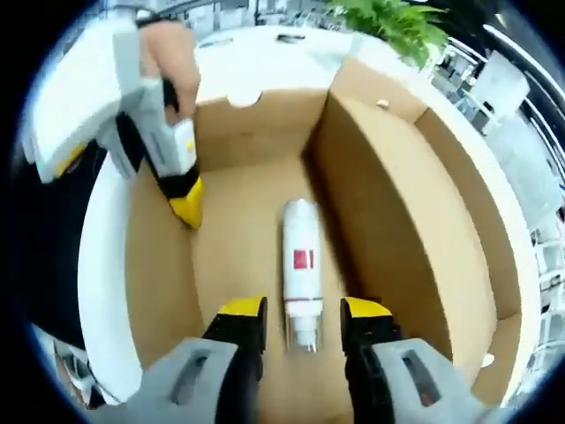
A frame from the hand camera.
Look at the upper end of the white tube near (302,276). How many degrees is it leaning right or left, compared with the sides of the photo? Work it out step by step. Ends: upper (301,199); lower (303,352)
Result: 1 degree left
